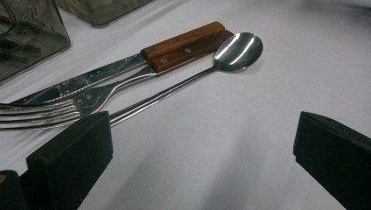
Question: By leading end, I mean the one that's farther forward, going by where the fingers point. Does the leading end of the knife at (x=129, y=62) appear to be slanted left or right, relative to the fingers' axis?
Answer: right

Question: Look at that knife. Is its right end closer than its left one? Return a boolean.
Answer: false

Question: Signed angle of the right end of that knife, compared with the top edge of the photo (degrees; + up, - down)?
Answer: 22

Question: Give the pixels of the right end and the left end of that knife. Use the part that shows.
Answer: (x=223, y=23) and (x=15, y=109)

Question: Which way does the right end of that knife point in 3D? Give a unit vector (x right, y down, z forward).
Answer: x=0.81, y=-0.46, z=0.37

